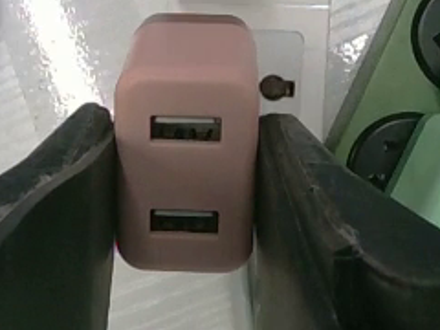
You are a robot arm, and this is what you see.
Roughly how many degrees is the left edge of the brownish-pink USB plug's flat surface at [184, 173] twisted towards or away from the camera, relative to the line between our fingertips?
0 degrees
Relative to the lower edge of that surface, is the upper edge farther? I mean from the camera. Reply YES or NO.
NO
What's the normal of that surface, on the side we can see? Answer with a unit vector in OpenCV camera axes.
[0.03, 0.38, -0.92]
